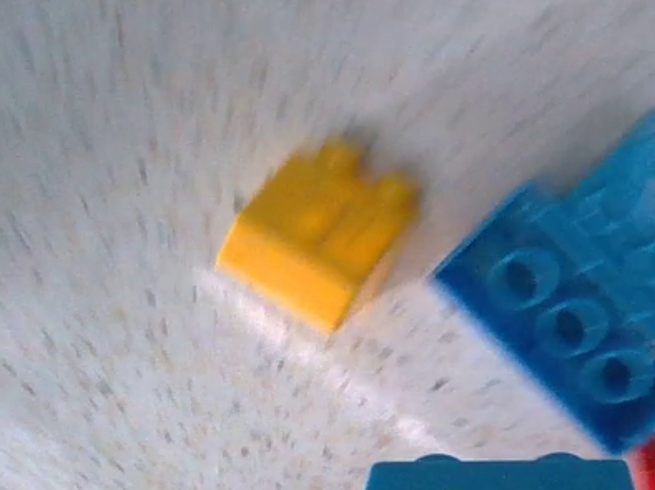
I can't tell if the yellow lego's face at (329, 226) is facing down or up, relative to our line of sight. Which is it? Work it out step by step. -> Normal (right, down, forward): (0.06, -0.47, -0.88)
Result: Up
